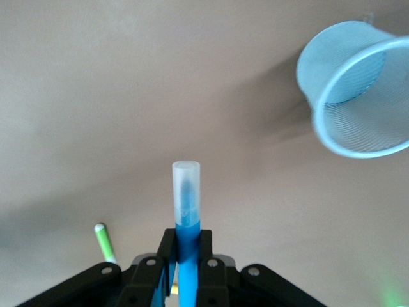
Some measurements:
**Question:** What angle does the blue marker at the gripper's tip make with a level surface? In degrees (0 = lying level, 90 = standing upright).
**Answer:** 20 deg

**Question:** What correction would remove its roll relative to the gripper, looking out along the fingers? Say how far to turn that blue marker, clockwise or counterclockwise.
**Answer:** turn it counterclockwise by 2 deg

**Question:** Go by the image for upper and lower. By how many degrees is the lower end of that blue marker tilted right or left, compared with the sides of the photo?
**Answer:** 0 deg

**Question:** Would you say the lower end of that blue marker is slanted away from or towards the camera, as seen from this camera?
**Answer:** away

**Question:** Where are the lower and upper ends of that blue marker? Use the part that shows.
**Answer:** column 188, row 306 and column 187, row 161

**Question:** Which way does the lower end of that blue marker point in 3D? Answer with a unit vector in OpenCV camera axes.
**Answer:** x=-0.01, y=0.97, z=0.25

